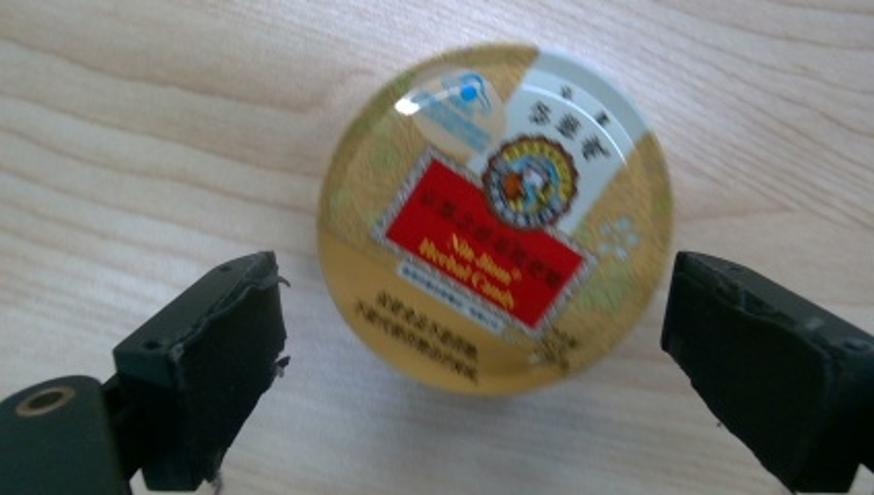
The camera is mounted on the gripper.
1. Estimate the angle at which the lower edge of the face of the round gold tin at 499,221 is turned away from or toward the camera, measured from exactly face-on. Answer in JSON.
{"direction": "away", "degrees": 11}
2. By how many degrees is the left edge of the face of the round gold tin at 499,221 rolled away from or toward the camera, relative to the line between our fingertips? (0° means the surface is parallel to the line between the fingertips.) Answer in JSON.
{"direction": "toward", "degrees": 1}
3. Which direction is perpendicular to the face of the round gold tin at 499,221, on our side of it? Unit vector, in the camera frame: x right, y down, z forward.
[0.03, 0.24, -0.97]
